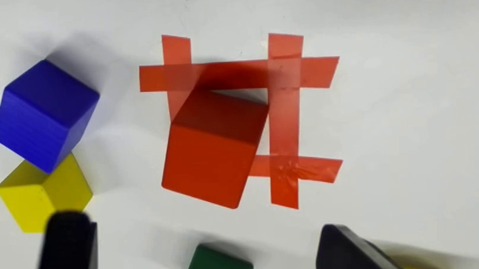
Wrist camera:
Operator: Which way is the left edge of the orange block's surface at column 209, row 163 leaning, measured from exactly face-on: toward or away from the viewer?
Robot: away from the viewer
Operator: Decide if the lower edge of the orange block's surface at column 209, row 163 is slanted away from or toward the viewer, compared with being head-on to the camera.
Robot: away from the viewer
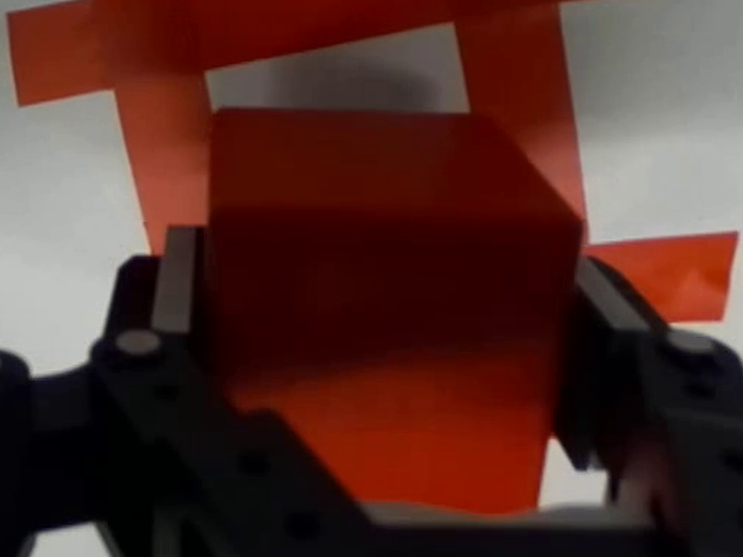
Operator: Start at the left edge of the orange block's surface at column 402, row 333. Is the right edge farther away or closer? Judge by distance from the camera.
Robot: farther away
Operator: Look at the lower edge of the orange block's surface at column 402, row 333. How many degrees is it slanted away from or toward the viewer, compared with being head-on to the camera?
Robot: 27 degrees away from the viewer
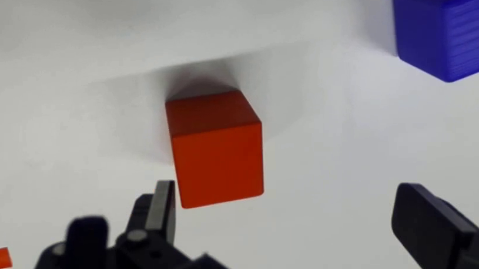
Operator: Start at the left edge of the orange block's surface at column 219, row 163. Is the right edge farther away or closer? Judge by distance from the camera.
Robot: farther away
